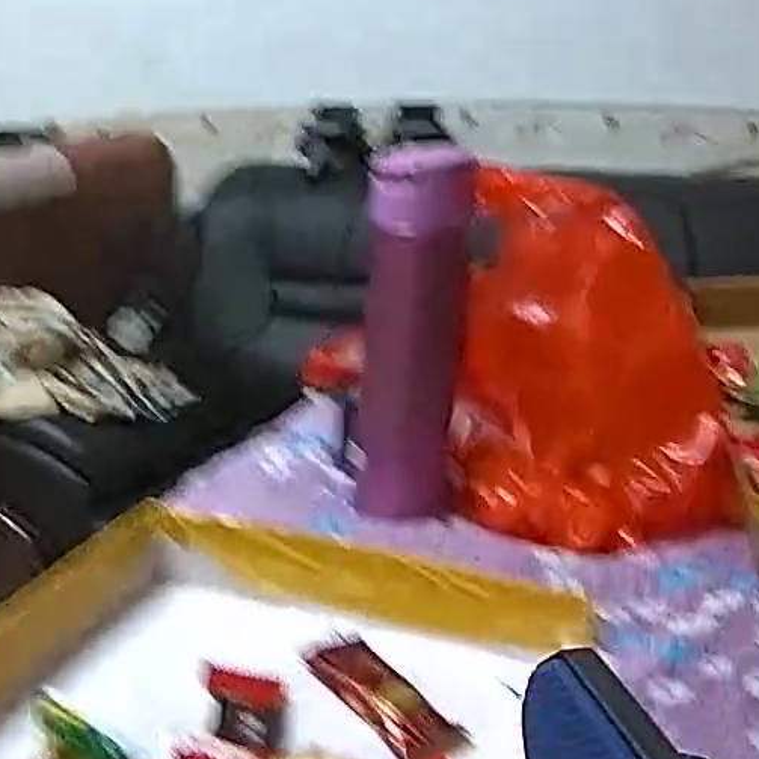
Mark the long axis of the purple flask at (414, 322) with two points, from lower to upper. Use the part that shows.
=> (393, 520) and (426, 124)
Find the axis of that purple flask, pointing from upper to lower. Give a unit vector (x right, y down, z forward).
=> x=-0.09, y=0.98, z=0.16
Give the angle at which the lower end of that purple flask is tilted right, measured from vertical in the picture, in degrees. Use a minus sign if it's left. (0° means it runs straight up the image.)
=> -5
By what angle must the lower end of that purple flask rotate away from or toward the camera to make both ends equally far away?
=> Turn it 6° toward the camera.
